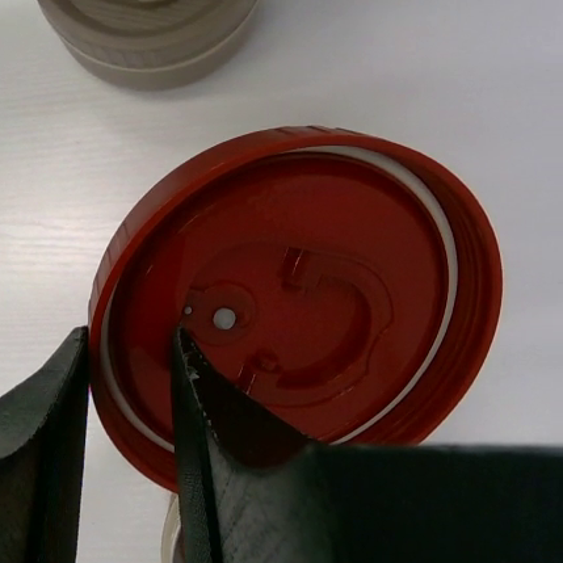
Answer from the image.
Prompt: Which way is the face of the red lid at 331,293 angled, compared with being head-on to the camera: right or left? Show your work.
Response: Normal (right, down, forward): x=0.32, y=0.36, z=-0.88
Result: Right

